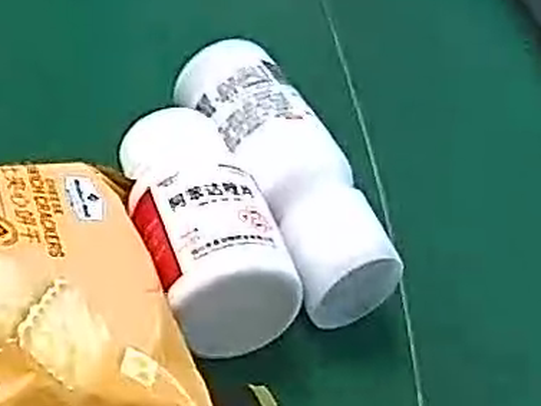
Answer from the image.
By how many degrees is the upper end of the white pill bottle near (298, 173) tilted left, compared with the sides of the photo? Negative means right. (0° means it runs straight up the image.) 31
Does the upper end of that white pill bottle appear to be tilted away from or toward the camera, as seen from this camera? Away from the camera.
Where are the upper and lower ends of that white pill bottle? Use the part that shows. (213, 42) and (372, 311)
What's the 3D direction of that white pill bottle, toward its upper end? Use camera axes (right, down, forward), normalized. [-0.45, -0.79, 0.42]
